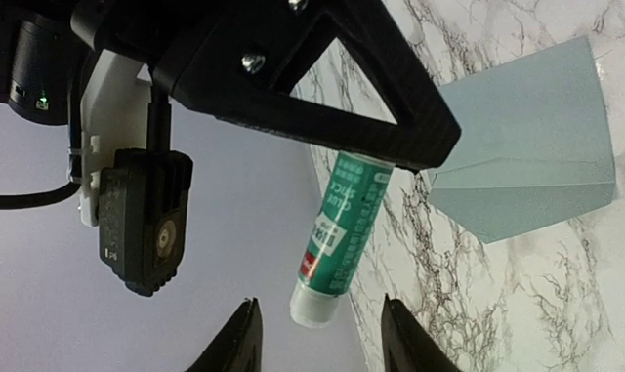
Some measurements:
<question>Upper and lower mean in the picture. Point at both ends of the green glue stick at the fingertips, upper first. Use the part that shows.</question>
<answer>(364,155) and (308,327)</answer>
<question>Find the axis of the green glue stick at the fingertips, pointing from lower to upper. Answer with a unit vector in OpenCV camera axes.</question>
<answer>x=0.27, y=-0.94, z=-0.21</answer>
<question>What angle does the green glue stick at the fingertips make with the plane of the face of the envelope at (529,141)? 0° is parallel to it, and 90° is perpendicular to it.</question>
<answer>25°</answer>
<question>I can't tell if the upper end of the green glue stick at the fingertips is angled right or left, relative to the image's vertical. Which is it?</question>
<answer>right</answer>
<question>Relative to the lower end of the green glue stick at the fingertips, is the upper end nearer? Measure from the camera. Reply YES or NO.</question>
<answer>YES</answer>
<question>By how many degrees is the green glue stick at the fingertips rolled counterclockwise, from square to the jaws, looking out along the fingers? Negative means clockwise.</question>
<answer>-18</answer>
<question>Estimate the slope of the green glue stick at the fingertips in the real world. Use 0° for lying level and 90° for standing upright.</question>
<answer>25°</answer>
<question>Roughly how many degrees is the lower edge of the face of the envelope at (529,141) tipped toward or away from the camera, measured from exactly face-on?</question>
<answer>away by 13°</answer>
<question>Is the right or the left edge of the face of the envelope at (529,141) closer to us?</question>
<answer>right</answer>
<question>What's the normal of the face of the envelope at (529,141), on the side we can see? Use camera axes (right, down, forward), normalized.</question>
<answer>x=-0.90, y=0.26, z=-0.35</answer>
